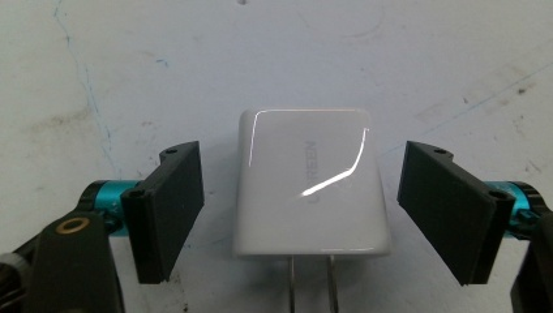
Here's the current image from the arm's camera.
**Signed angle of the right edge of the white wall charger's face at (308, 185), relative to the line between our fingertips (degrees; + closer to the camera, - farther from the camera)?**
-2

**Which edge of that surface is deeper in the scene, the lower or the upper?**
Upper

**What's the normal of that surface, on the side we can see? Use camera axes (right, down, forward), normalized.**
[0.03, -0.40, -0.91]

